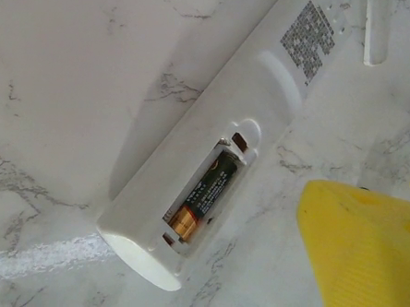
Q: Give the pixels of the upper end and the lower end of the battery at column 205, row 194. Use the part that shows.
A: column 234, row 154 and column 175, row 234
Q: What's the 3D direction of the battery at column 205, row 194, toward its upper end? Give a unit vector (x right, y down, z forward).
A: (0.56, -0.74, 0.38)
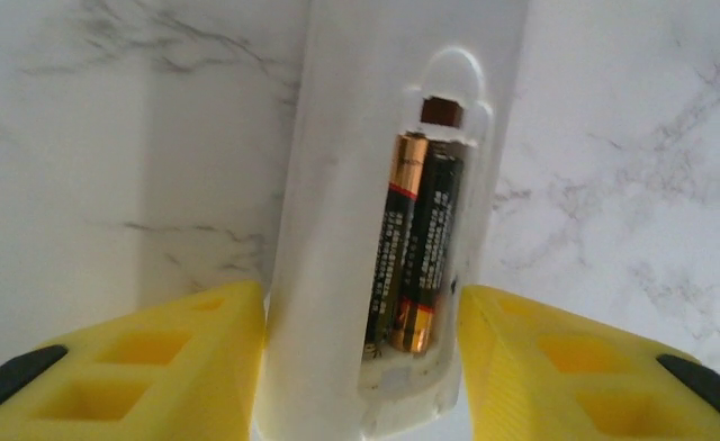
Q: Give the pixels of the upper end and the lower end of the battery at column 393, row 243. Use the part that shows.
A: column 413, row 134 and column 371, row 359
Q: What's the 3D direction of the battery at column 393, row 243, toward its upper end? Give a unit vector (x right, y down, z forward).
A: (0.17, -0.96, -0.22)
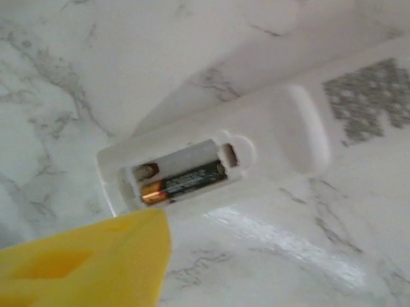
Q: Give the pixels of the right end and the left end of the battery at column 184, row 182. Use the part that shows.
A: column 224, row 168 and column 140, row 198
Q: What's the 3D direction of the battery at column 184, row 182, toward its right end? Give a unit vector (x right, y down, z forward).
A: (0.87, -0.31, -0.38)
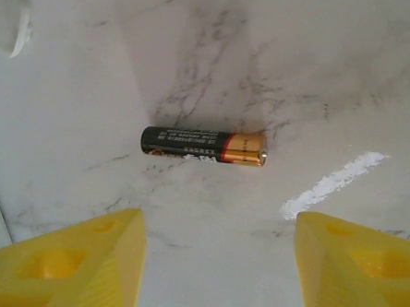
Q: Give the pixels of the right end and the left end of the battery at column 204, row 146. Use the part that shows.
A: column 266, row 154 and column 141, row 137
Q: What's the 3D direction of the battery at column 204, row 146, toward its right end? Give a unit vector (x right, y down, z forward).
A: (0.91, 0.13, -0.38)
